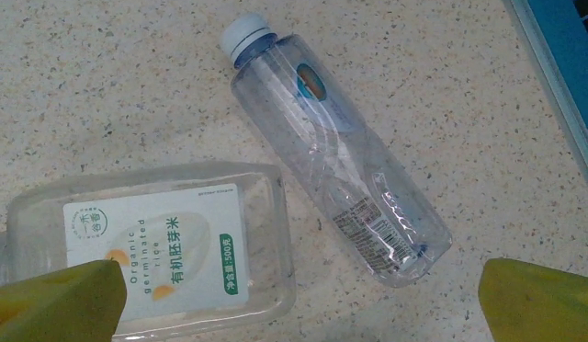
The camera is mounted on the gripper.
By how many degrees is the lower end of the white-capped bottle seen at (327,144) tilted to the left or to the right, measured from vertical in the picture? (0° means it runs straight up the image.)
35 deg right

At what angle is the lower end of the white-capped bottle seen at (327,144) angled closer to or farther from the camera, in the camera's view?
3 deg closer

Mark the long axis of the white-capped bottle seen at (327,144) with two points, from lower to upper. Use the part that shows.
(420,276) and (238,18)

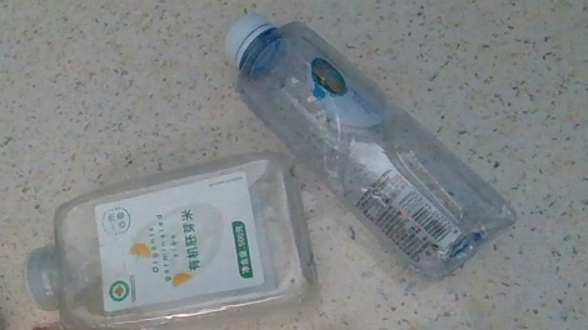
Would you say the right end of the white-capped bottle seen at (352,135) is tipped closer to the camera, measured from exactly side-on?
yes

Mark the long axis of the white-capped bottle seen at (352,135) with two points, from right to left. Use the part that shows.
(472,254) and (237,22)

